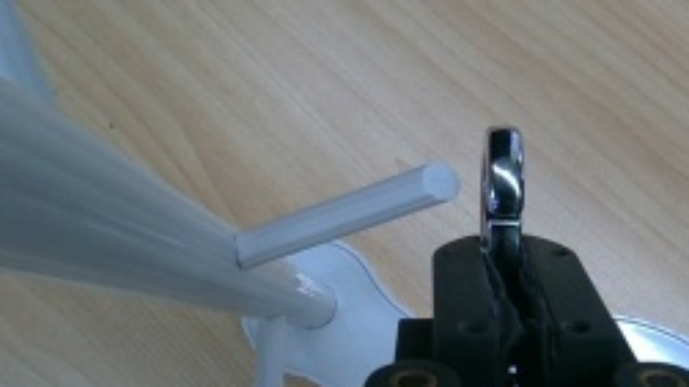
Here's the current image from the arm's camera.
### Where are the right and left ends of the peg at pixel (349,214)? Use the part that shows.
(457,176) and (236,254)

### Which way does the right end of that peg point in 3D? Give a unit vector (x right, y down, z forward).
[0.74, -0.29, -0.61]

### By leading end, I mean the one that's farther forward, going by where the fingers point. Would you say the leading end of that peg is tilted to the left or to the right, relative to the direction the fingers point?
left

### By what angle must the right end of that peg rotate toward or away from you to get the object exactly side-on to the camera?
turn it away from me by 39°

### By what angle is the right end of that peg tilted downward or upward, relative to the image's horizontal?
up by 19°

